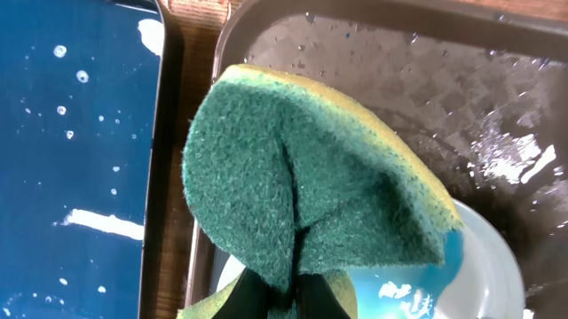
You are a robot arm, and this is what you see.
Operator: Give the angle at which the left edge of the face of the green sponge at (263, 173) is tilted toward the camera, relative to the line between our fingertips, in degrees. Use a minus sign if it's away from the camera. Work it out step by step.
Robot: Normal (right, down, forward): x=-0.09, y=0.13, z=-0.99
Line between the fingertips: x=1.00, y=0.01, z=0.00
Result: -5
